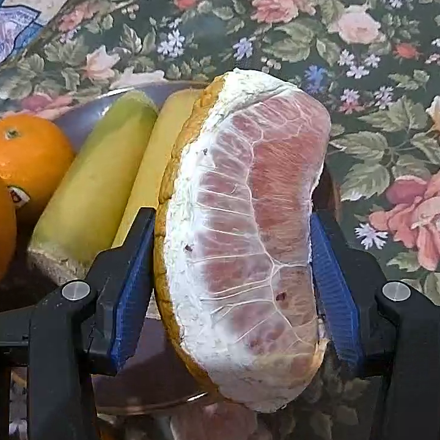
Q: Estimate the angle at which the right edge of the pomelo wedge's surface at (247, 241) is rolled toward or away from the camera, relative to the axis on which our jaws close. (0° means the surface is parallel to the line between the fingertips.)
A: 22 degrees away from the camera
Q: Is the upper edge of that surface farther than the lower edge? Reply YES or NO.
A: YES
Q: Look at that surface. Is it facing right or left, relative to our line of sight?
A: Right
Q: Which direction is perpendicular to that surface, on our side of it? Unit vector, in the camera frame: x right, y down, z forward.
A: [0.35, -0.30, -0.89]
